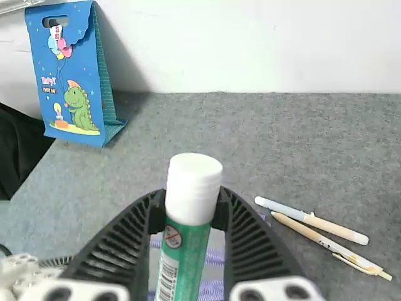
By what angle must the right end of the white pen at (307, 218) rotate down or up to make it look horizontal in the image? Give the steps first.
Ends: right (367, 241); left (254, 198)
Result: turn it 21° up
